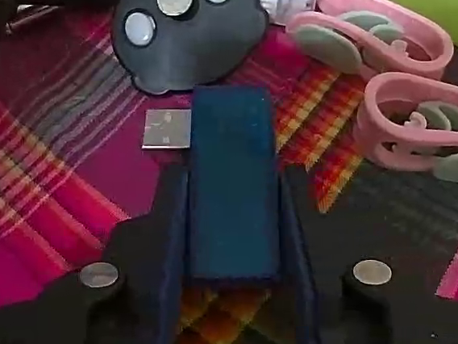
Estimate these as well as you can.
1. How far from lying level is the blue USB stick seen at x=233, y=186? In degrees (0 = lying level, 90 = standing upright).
2 deg.
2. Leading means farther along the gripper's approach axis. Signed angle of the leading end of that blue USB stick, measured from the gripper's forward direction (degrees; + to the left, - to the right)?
1
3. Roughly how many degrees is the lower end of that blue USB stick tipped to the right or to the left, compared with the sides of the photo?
Right by 1 deg.
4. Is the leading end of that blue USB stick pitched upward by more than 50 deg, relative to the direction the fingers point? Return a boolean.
False
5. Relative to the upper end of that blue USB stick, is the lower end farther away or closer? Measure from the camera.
Closer.
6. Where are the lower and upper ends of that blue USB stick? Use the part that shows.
x=236, y=286 and x=231, y=86
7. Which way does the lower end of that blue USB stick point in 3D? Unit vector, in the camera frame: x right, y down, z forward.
(0.02, 0.89, -0.45)
